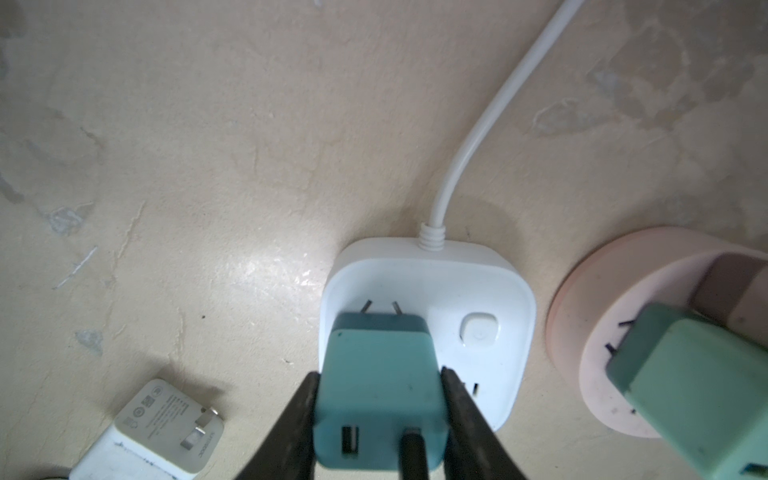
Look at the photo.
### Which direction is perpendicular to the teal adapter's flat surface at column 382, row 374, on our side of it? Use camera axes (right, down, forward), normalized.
[0.03, -0.94, -0.35]

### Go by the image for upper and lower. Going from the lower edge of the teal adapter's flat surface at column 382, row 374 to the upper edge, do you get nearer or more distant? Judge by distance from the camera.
More distant

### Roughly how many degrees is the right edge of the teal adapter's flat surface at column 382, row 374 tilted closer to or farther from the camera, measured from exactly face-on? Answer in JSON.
{"direction": "farther", "degrees": 3}

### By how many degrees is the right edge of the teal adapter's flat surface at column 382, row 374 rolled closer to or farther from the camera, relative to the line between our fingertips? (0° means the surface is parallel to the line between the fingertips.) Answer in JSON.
{"direction": "farther", "degrees": 1}

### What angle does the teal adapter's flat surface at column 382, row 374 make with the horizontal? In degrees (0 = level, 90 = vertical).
89°

